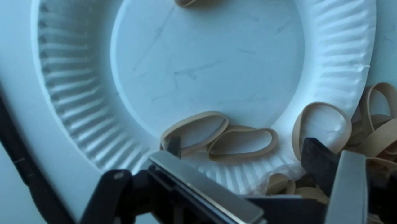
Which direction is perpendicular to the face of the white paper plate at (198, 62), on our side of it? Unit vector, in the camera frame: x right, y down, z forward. x=0.06, y=0.28, z=-0.96
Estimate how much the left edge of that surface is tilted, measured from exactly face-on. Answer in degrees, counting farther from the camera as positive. -3
